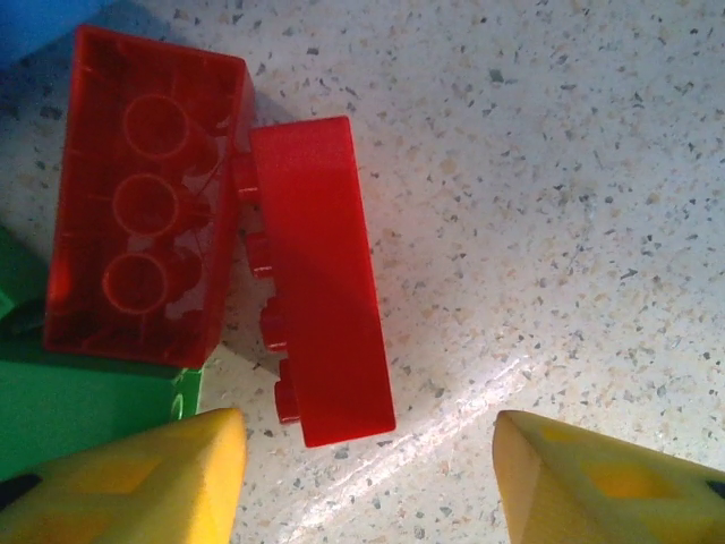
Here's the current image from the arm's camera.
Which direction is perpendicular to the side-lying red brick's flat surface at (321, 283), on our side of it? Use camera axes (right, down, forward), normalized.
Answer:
x=0.13, y=0.10, z=-0.99
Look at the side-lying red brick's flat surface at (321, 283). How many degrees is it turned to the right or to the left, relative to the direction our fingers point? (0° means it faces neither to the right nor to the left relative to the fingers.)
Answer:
9° right
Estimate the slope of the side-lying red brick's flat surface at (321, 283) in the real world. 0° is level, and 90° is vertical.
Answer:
0°
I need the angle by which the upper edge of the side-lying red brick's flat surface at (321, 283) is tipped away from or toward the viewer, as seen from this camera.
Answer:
7° toward
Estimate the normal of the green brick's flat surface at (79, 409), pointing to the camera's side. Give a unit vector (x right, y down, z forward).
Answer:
x=0.14, y=0.08, z=-0.99
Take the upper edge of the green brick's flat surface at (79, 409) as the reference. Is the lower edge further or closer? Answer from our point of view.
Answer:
further
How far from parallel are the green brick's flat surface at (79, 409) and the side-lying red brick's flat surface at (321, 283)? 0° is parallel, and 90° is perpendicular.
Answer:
2°
